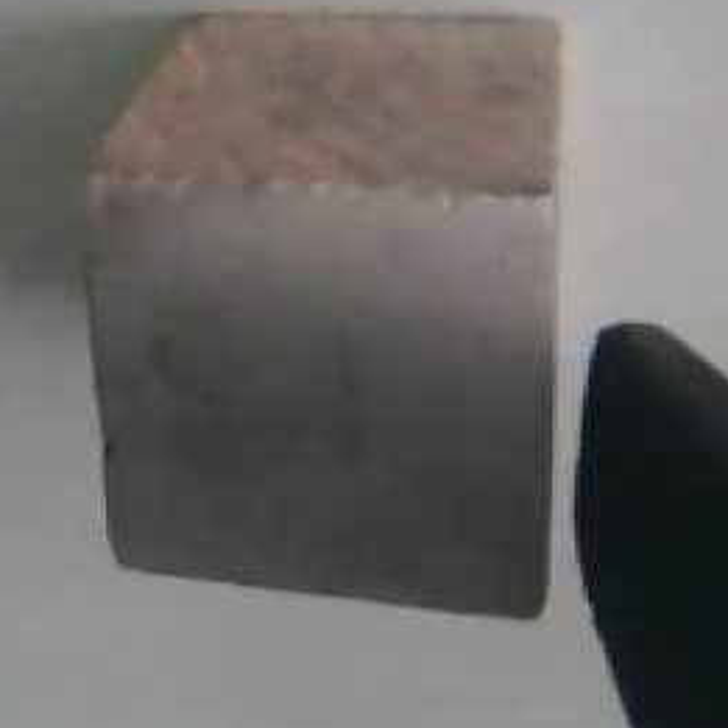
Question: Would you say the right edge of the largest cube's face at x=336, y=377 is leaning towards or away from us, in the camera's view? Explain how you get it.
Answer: Normal (right, down, forward): (-0.14, 0.52, -0.84)
Result: towards

